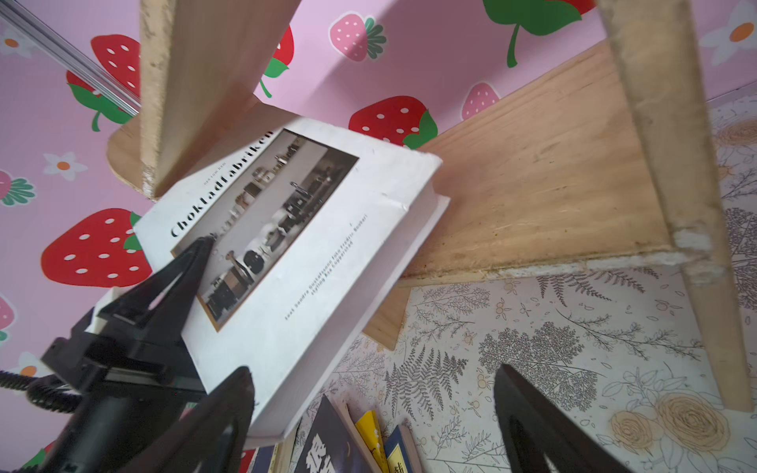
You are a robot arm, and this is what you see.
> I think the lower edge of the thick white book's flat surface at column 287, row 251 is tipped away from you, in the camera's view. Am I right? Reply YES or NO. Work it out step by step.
Normal (right, down, forward): x=-0.32, y=-0.48, z=-0.81
Result: NO
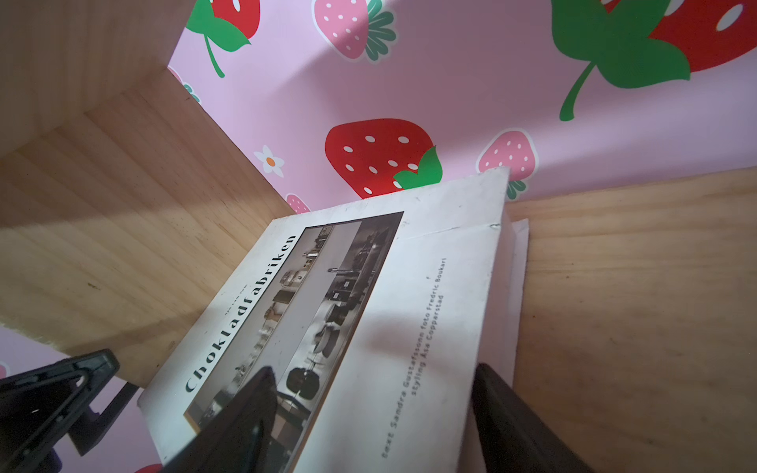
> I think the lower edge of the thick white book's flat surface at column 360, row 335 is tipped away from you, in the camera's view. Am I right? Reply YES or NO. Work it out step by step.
Normal (right, down, forward): x=-0.49, y=-0.63, z=-0.60
Result: NO
